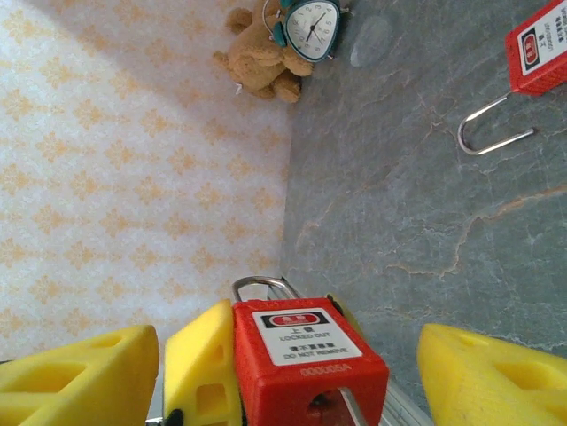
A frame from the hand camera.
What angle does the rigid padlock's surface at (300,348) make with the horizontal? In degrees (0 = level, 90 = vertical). 87°
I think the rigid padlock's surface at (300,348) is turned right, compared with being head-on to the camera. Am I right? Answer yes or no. yes
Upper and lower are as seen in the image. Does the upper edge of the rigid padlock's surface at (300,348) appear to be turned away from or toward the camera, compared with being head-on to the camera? away
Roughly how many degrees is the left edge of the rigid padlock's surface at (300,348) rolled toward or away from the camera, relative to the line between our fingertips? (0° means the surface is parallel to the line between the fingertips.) 5° toward
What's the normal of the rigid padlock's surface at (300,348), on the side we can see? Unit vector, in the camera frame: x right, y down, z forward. (0.08, -0.98, -0.21)
